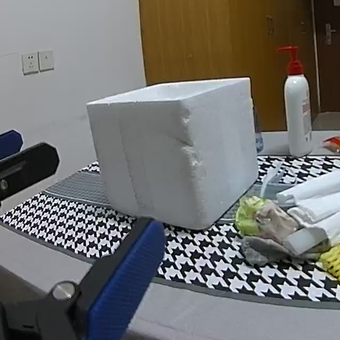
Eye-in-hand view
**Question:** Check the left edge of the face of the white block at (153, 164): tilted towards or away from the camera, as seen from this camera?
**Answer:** Away from the camera.

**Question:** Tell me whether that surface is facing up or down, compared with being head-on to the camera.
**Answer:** Down.

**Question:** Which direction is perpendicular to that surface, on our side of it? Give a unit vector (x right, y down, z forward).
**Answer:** x=-0.60, y=0.37, z=-0.71

